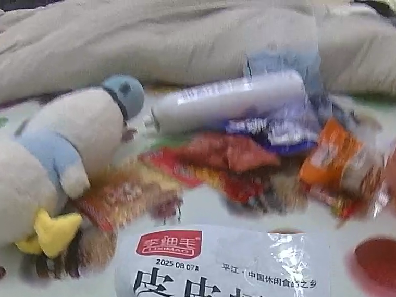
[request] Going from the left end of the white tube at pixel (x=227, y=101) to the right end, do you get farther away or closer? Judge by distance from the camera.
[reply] Farther away.
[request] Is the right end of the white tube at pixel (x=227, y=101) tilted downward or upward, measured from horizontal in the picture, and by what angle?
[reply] 13 degrees up.
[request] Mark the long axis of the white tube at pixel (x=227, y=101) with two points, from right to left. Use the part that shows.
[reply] (x=304, y=86) and (x=151, y=121)
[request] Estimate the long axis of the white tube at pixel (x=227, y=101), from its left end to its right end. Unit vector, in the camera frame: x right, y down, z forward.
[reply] x=0.95, y=-0.28, z=0.17
